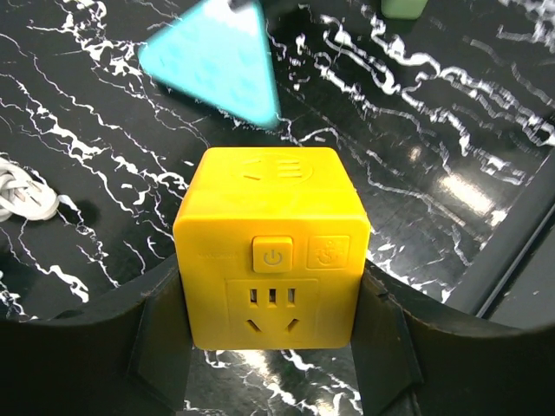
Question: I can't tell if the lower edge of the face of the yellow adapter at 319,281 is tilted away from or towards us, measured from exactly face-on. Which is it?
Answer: away

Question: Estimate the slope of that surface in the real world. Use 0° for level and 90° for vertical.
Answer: 39 deg

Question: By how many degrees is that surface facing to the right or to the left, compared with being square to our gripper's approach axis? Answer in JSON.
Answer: {"direction": "right", "degrees": 2}

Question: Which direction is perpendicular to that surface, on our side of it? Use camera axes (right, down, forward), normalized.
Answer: [0.02, 0.49, -0.87]

